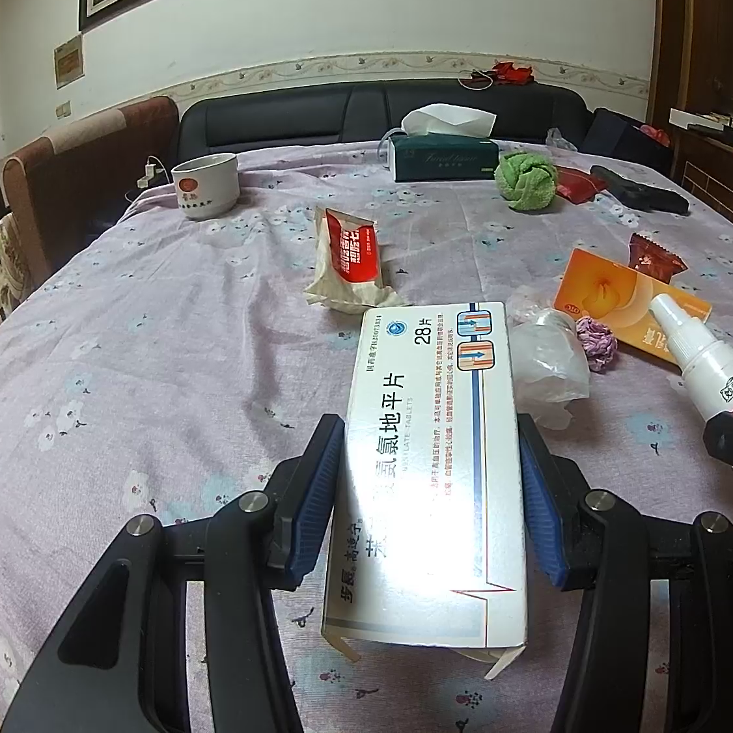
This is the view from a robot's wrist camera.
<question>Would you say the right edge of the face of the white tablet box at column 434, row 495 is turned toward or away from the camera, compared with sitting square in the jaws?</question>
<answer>Toward.</answer>
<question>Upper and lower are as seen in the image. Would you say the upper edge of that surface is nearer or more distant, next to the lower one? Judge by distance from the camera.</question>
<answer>More distant.</answer>
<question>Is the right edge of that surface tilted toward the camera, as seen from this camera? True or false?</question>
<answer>True.</answer>
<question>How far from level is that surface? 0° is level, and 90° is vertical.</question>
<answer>15 degrees.</answer>
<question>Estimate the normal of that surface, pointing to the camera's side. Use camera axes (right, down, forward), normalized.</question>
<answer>x=-0.26, y=-0.59, z=-0.76</answer>
